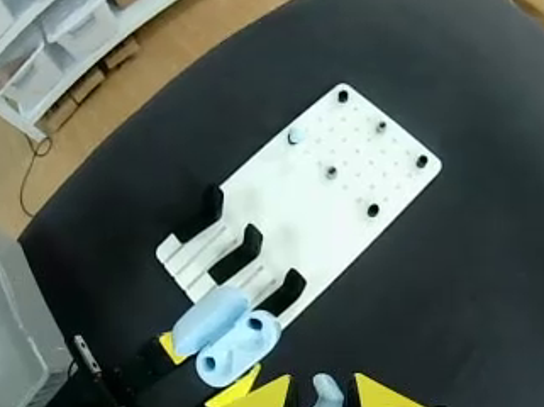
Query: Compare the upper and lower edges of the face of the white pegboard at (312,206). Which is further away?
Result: the upper edge
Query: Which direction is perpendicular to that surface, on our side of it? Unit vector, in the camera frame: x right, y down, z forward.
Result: [-0.17, -0.32, -0.93]
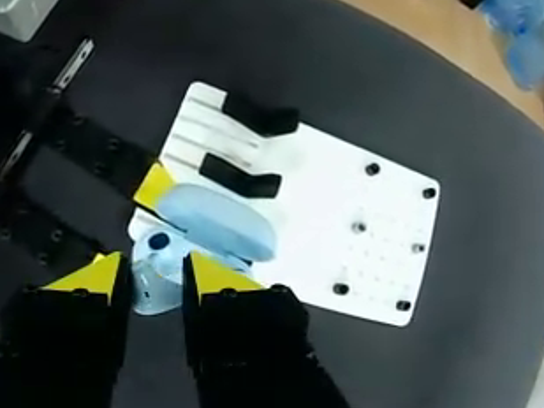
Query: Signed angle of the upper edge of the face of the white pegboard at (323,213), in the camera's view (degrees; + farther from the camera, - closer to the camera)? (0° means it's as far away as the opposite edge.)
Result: 8
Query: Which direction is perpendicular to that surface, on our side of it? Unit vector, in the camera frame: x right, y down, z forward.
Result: [0.30, -0.14, -0.94]
